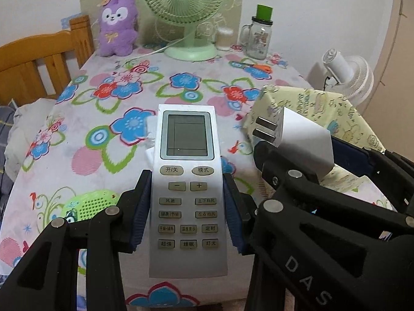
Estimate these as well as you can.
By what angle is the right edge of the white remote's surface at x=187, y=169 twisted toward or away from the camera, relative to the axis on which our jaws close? 2 deg away from the camera
